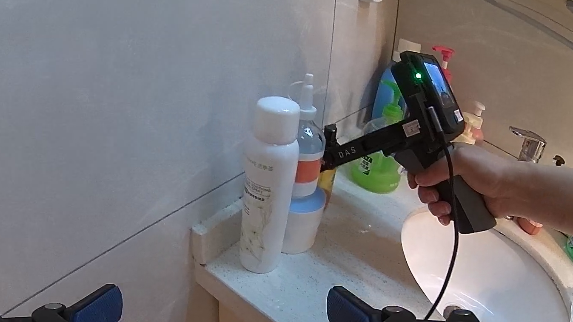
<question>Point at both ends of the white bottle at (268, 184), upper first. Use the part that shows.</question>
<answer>(276, 96) and (258, 272)</answer>
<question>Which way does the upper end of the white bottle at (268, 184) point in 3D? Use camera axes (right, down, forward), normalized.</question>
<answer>[0.11, -0.89, -0.45]</answer>
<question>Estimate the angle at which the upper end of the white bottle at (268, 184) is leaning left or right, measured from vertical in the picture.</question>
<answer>Right by 6 degrees</answer>
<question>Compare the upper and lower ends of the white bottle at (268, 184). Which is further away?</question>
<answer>Lower</answer>
